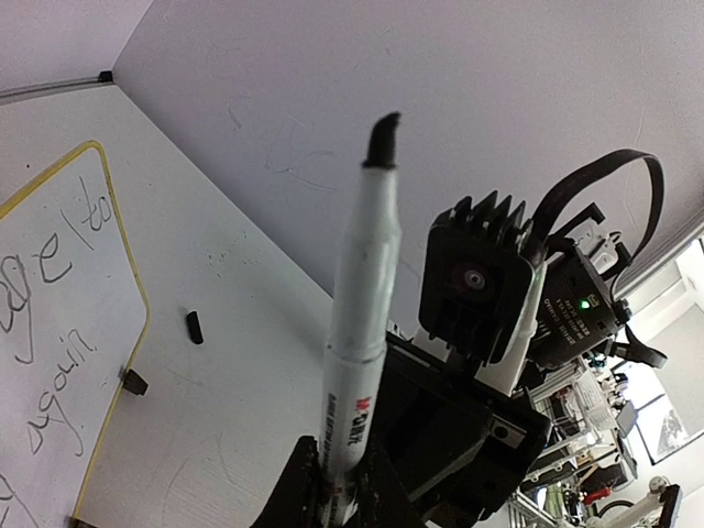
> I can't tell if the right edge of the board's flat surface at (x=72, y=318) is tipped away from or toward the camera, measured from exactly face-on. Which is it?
away from the camera
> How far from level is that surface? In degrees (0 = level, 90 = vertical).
50°
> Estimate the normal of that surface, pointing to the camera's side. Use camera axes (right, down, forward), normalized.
[1.00, 0.04, 0.07]
